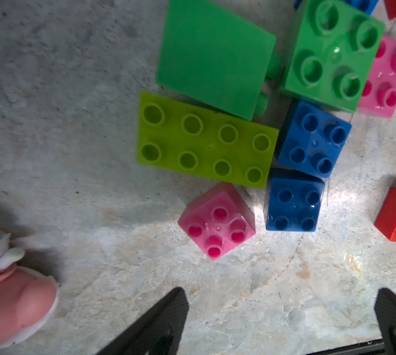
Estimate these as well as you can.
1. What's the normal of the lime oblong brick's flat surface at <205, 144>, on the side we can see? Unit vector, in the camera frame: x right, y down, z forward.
[-0.21, 0.32, -0.93]
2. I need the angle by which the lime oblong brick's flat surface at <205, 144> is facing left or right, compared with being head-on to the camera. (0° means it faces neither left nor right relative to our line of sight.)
11° left
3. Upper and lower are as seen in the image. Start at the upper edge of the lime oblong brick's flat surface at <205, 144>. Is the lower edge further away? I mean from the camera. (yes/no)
yes
